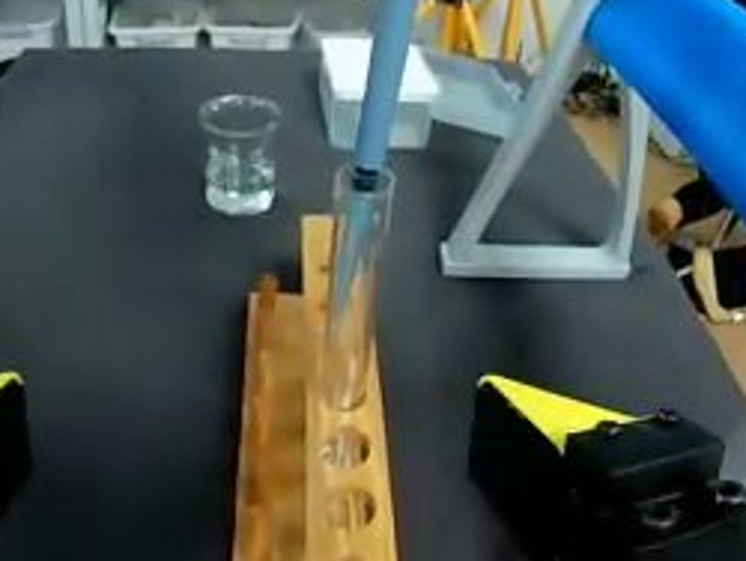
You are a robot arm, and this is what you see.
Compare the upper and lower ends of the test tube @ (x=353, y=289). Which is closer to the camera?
The upper end
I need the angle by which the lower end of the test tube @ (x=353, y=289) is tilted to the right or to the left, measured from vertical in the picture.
To the left by 6 degrees
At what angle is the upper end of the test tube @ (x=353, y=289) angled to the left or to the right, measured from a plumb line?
To the left by 3 degrees
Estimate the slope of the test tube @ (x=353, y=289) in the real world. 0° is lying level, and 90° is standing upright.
87 degrees
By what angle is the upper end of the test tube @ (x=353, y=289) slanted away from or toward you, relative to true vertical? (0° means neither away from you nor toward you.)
Toward me by 1 degree
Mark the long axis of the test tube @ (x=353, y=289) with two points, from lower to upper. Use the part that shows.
(x=339, y=410) and (x=364, y=166)
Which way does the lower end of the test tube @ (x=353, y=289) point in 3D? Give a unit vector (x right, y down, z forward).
x=-0.09, y=0.71, z=0.70
